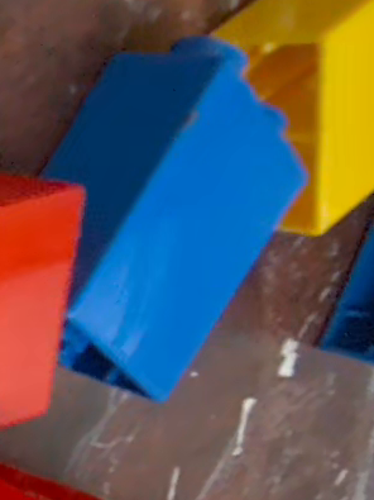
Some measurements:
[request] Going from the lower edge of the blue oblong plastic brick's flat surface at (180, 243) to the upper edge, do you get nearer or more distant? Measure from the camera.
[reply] Nearer.
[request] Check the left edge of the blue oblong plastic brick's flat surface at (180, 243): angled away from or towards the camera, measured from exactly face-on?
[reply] Towards.
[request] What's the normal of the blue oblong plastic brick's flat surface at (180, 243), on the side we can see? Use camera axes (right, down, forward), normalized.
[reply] (0.84, 0.25, -0.47)
